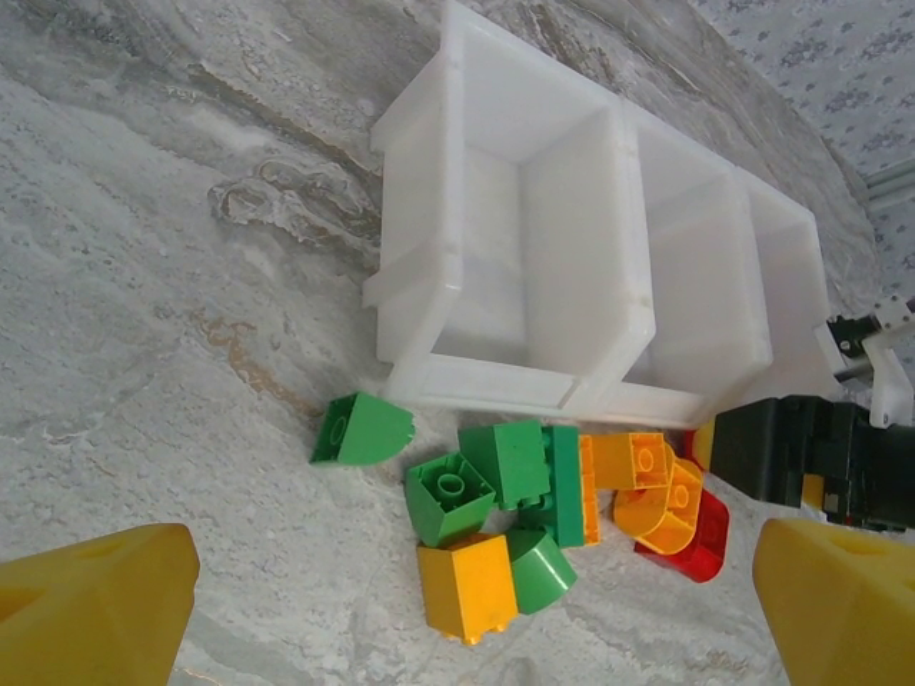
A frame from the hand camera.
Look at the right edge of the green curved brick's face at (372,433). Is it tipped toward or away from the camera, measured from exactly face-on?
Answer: Away from the camera.
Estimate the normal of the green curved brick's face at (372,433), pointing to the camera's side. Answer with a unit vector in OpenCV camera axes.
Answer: [0.56, -0.17, -0.81]
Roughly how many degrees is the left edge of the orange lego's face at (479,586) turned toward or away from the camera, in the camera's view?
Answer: Toward the camera by 34 degrees.
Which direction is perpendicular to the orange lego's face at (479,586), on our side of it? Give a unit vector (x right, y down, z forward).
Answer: [0.53, -0.20, -0.83]
